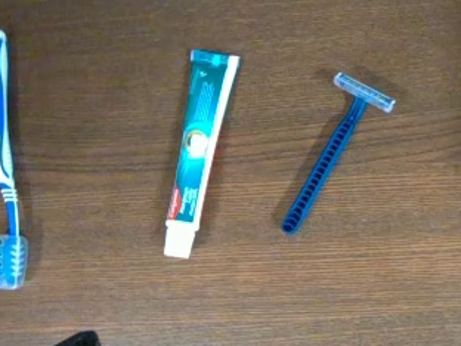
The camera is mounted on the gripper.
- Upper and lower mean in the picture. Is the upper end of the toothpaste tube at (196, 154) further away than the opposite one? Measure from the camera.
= yes
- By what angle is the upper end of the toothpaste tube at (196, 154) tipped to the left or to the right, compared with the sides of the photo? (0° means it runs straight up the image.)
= to the right by 12°
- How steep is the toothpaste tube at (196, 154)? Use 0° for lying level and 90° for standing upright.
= 5°
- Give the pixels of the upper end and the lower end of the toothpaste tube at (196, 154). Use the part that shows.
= (217, 51) and (175, 257)
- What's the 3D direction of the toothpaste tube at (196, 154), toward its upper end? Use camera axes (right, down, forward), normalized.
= (0.18, -0.96, 0.22)
